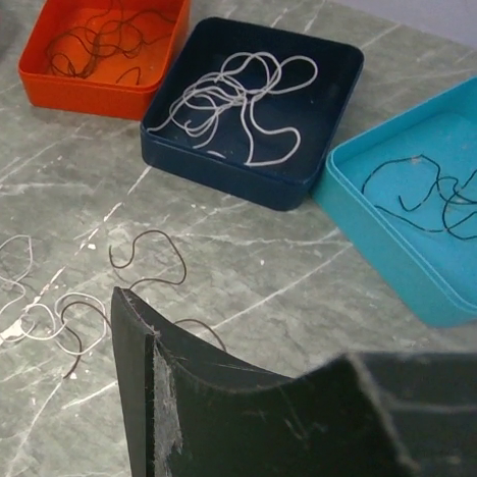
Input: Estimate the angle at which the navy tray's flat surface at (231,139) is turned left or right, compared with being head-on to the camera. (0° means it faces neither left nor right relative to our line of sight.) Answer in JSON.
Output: {"direction": "right", "degrees": 8}
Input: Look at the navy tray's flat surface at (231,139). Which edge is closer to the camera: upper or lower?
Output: lower
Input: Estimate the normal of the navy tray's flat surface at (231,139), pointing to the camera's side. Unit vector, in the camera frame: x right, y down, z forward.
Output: [0.15, -0.38, -0.91]
